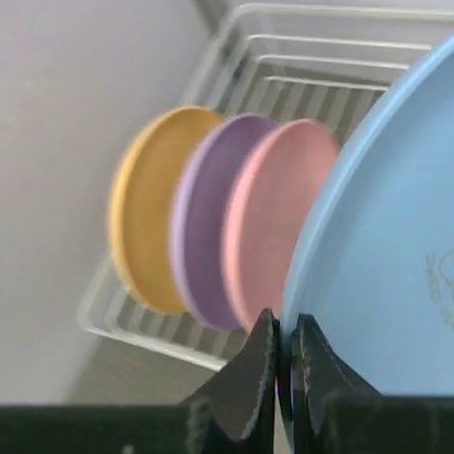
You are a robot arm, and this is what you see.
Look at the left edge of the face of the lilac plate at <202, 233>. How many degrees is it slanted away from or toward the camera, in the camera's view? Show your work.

Normal (right, down, forward): (0.87, 0.06, -0.49)
Result: toward the camera by 58 deg

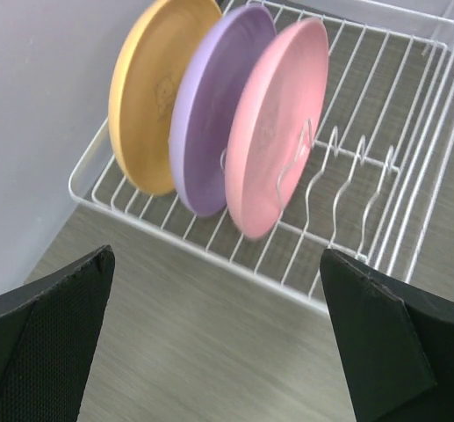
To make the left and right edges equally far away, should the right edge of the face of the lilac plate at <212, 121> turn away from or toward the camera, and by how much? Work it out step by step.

Normal (right, down, forward): (0.90, 0.29, -0.31)
Result: turn it toward the camera by 65 deg

